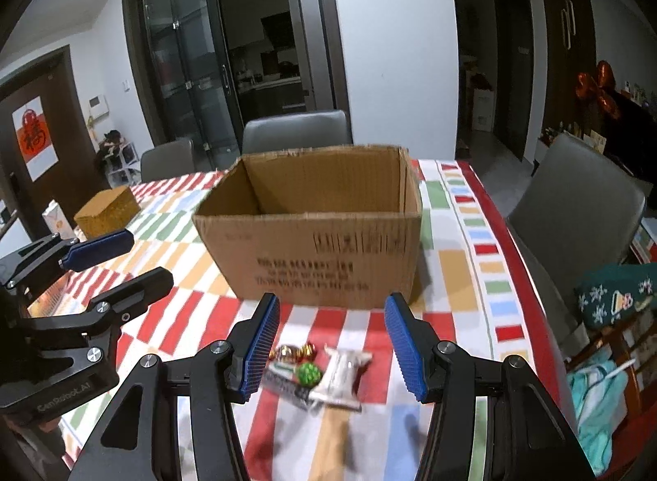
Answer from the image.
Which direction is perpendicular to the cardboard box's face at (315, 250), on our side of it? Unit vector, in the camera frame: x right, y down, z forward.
[-0.15, 0.70, -0.69]
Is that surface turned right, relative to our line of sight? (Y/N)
N
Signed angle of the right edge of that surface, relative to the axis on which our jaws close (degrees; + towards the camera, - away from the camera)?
8
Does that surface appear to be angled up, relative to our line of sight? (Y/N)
N
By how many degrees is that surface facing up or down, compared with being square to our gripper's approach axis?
down by 28°
